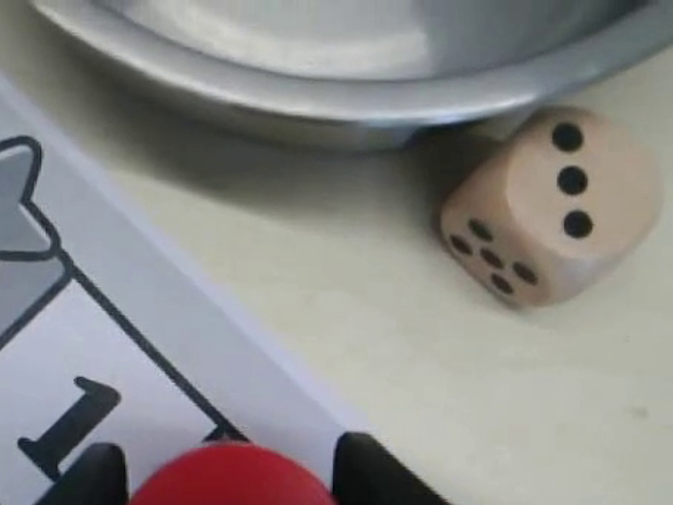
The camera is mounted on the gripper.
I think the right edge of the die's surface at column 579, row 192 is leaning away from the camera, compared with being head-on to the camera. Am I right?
Yes
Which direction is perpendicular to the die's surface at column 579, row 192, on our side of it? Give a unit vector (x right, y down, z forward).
[0.15, -0.20, -0.97]
